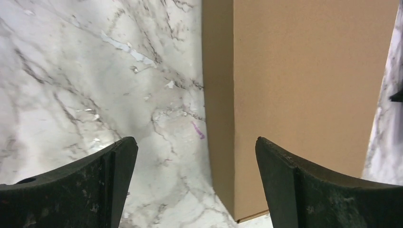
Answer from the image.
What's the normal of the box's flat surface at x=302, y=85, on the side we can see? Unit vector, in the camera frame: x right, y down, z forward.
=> x=0.33, y=0.27, z=-0.91
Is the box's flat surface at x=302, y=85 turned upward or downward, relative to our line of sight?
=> Downward
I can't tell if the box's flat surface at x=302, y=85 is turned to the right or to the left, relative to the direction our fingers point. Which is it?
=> To the right
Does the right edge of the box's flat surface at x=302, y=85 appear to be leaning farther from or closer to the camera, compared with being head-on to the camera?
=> Farther from the camera
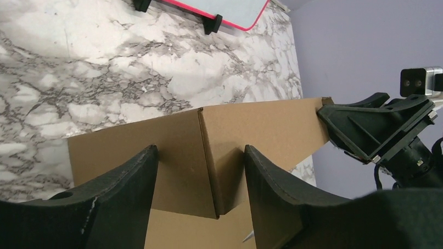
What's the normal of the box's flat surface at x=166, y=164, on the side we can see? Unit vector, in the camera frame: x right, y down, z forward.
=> x=-0.60, y=0.06, z=-0.80
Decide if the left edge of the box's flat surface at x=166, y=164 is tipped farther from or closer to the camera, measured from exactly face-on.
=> Farther from the camera
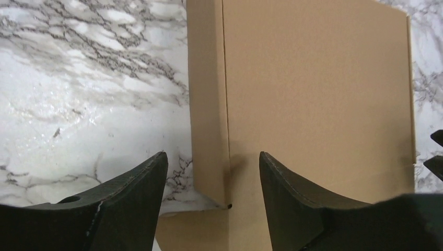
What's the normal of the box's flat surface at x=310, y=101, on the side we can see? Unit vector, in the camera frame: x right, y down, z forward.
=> x=0.44, y=-0.04, z=-0.90
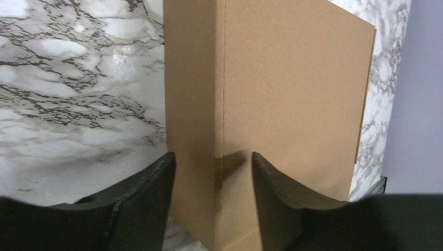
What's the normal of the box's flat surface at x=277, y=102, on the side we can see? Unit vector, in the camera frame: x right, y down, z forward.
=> x=0.65, y=0.17, z=-0.74
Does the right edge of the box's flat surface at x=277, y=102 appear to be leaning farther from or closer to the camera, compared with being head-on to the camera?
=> Farther from the camera
